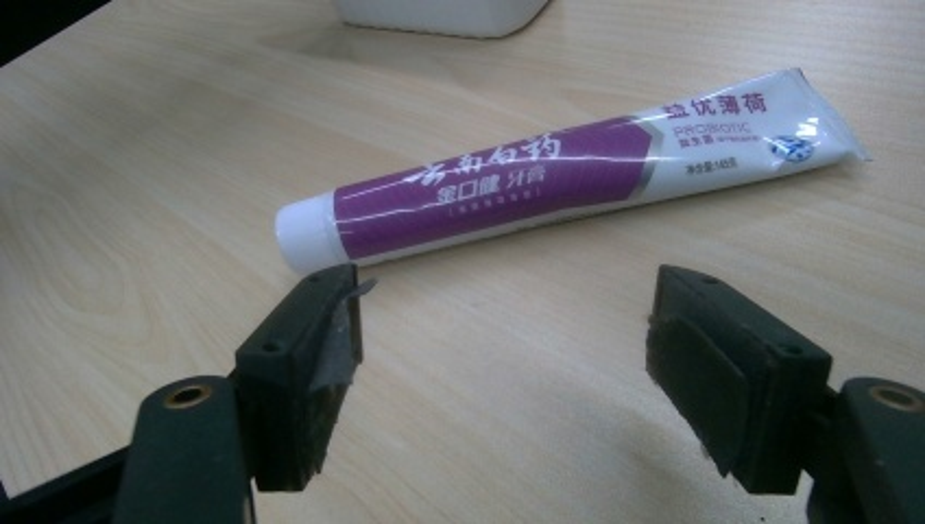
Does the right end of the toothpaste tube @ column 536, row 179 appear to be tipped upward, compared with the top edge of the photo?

yes

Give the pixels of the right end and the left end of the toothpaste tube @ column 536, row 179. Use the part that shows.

column 859, row 103 and column 278, row 241

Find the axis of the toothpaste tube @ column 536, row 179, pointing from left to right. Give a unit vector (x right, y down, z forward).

(0.97, -0.22, -0.05)

